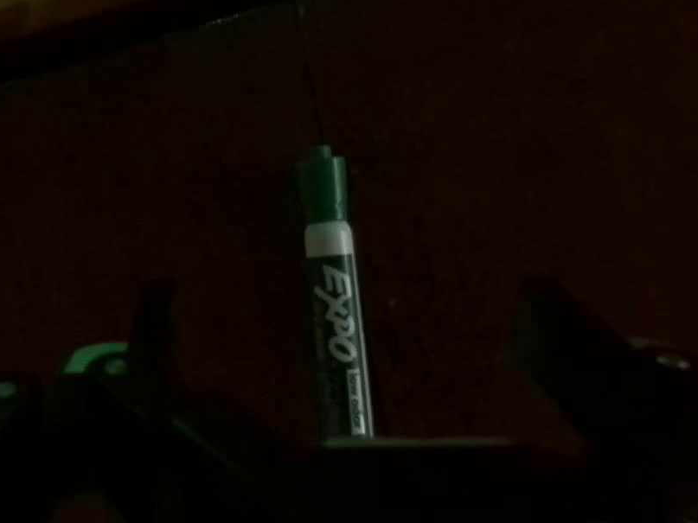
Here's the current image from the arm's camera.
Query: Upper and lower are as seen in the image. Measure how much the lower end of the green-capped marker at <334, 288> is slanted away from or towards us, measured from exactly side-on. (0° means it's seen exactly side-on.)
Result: away from us by 3°
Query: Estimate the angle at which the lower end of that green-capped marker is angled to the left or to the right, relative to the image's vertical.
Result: to the right by 6°
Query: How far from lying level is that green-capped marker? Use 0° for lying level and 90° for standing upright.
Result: 0°
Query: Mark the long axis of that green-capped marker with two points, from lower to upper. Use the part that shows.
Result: <349, 438> and <319, 146>
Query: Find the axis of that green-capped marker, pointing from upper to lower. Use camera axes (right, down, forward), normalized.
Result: x=0.10, y=1.00, z=0.02
